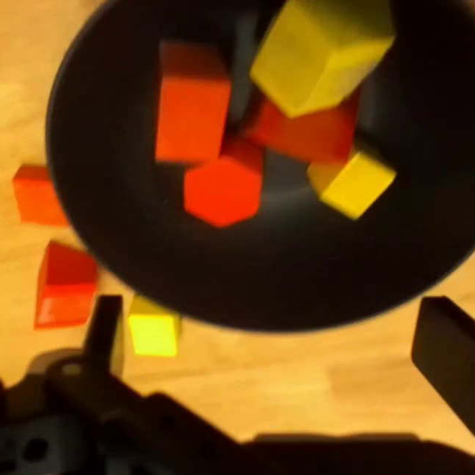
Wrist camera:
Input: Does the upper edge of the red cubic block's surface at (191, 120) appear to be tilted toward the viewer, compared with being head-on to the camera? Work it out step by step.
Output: Normal (right, down, forward): (0.25, 0.68, -0.69)
Result: yes
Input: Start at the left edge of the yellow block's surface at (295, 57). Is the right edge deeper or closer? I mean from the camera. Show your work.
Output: Normal (right, down, forward): (-0.68, 0.51, -0.53)
Result: closer
